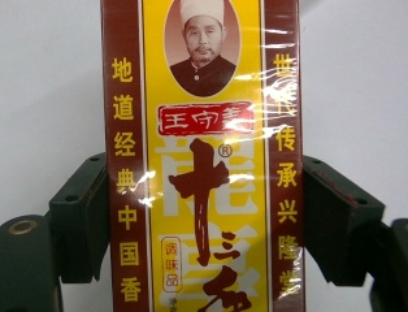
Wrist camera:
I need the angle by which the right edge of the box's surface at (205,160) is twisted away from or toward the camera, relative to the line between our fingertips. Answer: 1 deg away
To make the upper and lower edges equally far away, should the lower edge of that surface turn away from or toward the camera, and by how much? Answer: turn it 3 deg toward the camera
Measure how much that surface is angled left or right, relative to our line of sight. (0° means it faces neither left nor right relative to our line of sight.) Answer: 7 deg right
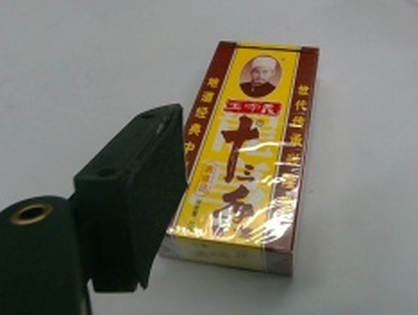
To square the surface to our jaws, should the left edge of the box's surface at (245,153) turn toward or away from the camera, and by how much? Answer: turn it 3 deg toward the camera
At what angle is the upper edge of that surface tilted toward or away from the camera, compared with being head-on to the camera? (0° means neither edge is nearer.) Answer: 36 deg away
